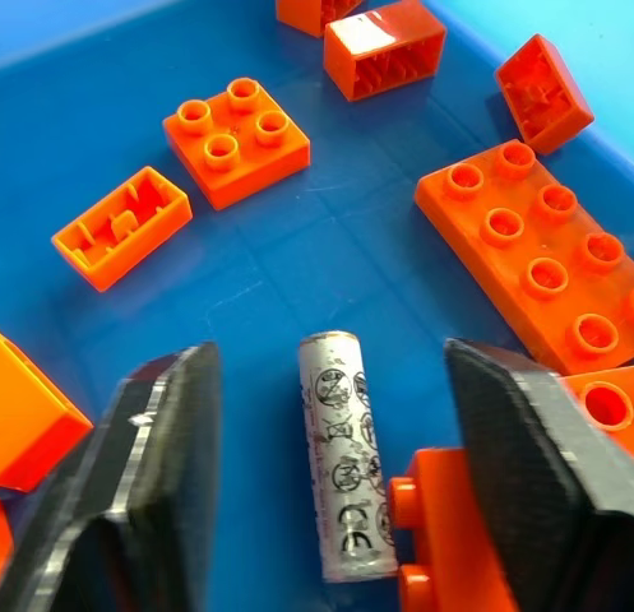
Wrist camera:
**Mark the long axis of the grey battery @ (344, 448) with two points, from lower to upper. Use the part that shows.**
(366, 580) and (324, 332)

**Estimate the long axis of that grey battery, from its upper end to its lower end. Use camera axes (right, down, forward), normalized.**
x=0.14, y=0.87, z=-0.46

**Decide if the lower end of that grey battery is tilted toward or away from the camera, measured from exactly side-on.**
toward the camera

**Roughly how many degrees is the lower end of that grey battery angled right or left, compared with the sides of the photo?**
right by 10 degrees

